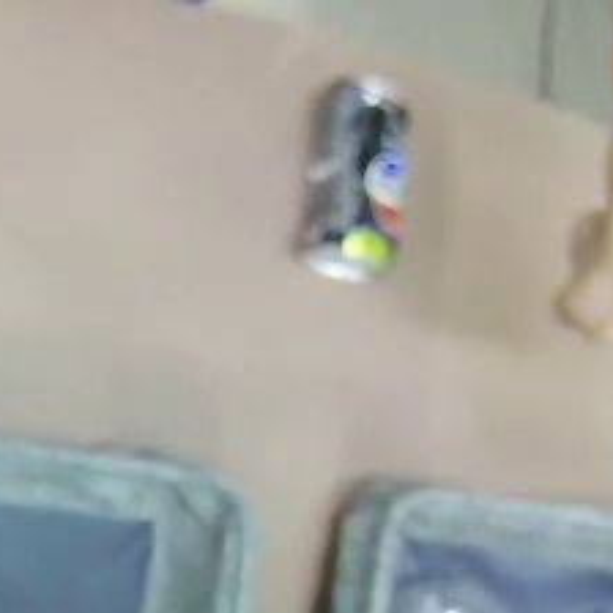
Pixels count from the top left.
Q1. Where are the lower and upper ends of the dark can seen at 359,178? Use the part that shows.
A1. 350,281 and 364,76

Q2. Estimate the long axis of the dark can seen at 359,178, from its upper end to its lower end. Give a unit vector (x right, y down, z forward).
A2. [-0.14, 0.97, -0.21]

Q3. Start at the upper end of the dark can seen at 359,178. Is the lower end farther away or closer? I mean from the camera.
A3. Closer

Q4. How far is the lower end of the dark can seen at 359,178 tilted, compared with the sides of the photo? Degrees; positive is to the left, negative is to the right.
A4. 4

